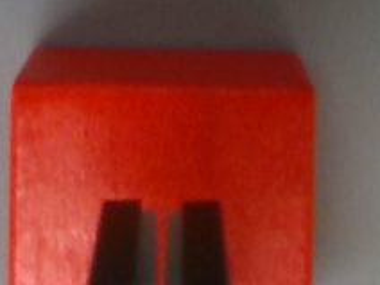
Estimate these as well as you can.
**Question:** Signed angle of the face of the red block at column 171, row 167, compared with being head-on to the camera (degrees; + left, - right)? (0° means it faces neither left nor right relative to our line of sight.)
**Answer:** 1

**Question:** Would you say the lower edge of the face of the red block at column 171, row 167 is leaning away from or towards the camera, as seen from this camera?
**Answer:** Away from the camera.

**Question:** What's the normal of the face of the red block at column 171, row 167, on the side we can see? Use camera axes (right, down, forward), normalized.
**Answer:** [0.00, 0.29, -0.96]

